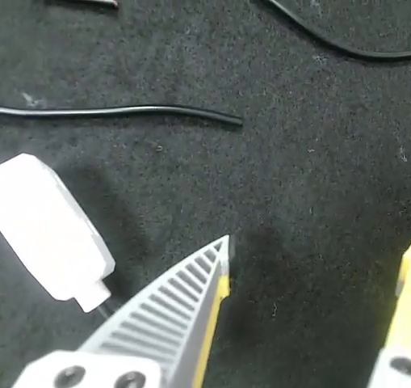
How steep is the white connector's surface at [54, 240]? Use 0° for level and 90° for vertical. 7 degrees
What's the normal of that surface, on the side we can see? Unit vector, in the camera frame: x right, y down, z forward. x=0.19, y=-0.17, z=-0.97
